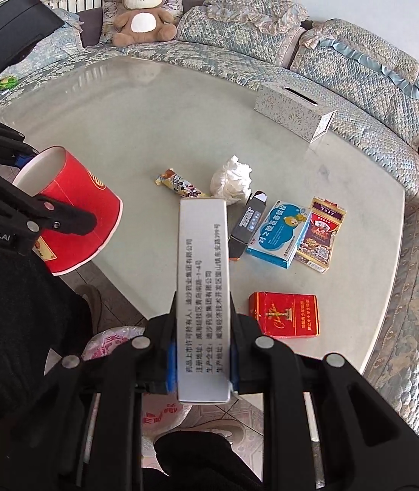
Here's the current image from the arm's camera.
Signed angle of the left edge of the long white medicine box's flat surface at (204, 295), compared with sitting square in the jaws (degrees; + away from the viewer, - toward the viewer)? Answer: 0
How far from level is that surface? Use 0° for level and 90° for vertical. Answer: 12°
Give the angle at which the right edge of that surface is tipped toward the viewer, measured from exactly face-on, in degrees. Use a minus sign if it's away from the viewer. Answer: 0
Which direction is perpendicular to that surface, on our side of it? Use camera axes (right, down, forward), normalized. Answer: (0.02, -0.31, -0.95)
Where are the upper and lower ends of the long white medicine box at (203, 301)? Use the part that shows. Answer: (203, 198) and (204, 403)
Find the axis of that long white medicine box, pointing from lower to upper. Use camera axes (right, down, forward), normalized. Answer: (-0.01, -0.95, 0.31)
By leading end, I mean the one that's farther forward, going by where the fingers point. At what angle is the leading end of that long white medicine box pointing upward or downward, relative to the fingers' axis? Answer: Up by 56°
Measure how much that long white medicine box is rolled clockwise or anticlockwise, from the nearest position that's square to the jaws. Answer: 0°
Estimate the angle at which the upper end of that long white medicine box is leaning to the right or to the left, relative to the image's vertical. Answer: 0°
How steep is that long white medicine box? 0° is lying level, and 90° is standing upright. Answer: 11°
